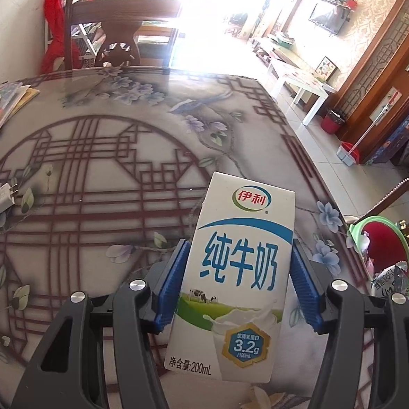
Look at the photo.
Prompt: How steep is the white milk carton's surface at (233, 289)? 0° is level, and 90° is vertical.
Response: 13 degrees

